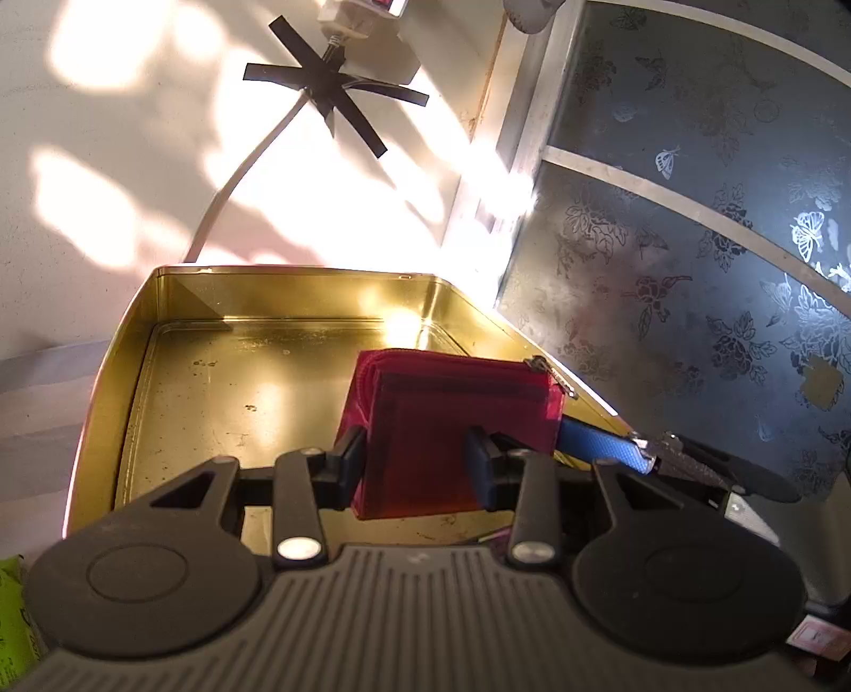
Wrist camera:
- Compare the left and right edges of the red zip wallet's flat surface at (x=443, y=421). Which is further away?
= right
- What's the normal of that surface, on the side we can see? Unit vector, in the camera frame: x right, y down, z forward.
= [0.42, 0.06, -0.90]
